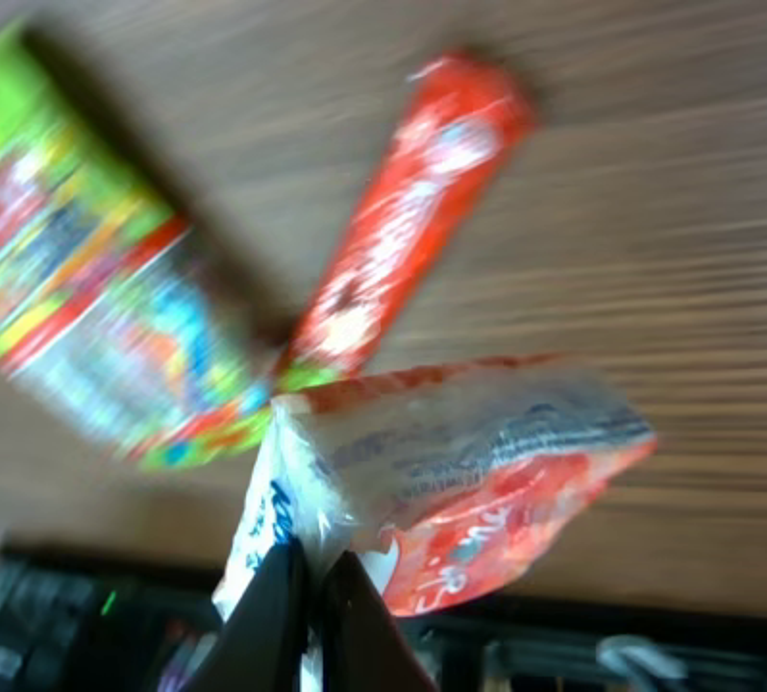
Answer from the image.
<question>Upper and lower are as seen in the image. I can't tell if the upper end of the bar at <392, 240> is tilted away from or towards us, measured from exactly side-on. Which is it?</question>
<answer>towards</answer>
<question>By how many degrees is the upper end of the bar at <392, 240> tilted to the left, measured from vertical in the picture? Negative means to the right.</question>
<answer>-30</answer>
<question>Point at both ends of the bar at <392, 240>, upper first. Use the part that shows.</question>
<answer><496, 64> and <300, 398></answer>
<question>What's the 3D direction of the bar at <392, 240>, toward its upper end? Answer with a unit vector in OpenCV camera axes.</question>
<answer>[0.41, -0.61, -0.68]</answer>
